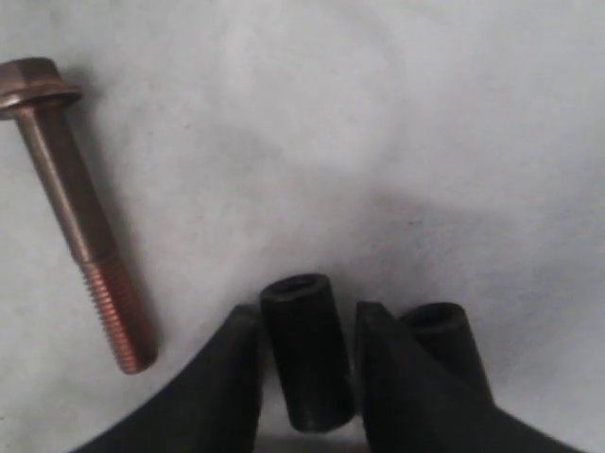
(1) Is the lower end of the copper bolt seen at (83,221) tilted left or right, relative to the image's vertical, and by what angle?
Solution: 23° right
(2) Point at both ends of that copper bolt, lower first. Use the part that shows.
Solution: (146,368) and (14,60)
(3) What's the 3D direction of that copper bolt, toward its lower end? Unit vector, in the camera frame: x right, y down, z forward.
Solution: x=0.30, y=0.92, z=0.24
